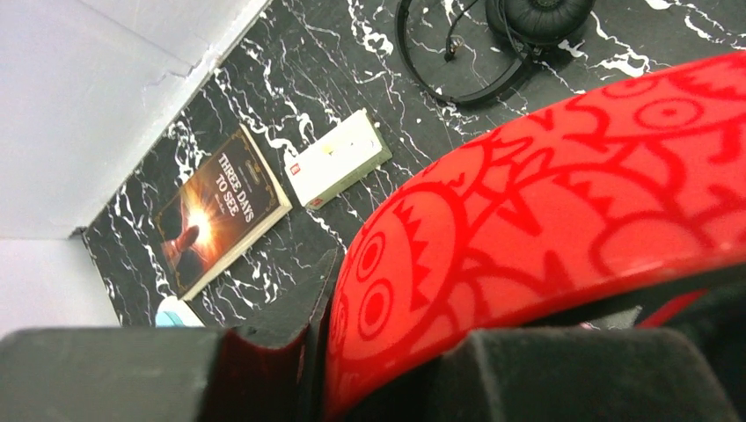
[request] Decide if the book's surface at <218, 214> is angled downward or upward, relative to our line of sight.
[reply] upward
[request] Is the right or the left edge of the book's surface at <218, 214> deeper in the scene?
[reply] the left edge
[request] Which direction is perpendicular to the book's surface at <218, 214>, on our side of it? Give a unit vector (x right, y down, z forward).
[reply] x=-0.45, y=-0.16, z=-0.88
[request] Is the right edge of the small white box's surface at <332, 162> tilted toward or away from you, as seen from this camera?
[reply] toward me
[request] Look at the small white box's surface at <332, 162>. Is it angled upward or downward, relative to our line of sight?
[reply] upward
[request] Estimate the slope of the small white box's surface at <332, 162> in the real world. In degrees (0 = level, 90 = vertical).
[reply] 1 degree
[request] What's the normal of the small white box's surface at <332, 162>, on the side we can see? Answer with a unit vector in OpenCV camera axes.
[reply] x=-0.40, y=-0.09, z=-0.91
